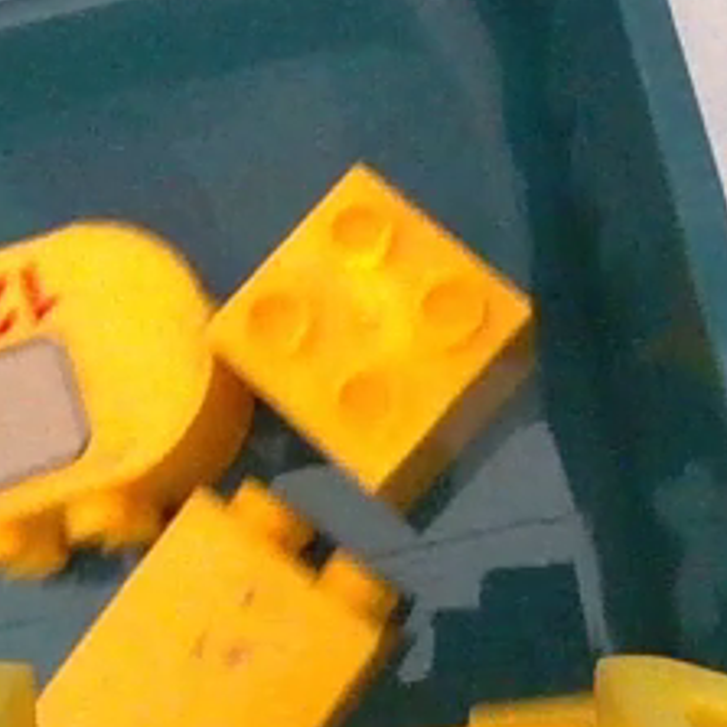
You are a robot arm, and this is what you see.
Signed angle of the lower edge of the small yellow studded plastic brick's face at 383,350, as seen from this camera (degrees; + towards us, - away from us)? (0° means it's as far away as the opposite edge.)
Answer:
8
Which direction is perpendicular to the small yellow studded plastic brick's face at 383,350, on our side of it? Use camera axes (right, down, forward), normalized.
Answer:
(-0.03, -0.14, -0.99)
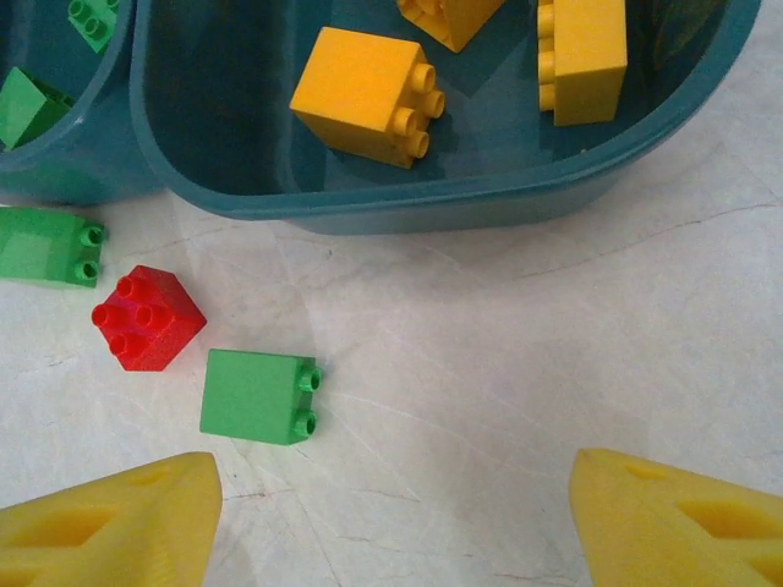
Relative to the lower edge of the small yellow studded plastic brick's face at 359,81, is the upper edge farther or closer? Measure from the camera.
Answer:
Farther
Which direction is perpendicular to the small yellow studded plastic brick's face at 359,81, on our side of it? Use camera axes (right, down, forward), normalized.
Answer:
(-0.30, -0.12, -0.95)
